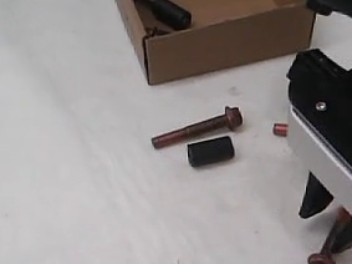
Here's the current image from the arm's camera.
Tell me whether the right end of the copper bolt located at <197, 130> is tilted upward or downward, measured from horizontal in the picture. Up
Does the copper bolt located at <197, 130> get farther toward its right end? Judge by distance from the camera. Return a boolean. True
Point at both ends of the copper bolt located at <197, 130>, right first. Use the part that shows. <242, 115> and <152, 144>
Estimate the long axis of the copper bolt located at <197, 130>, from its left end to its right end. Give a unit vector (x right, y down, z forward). x=0.95, y=-0.30, z=0.12
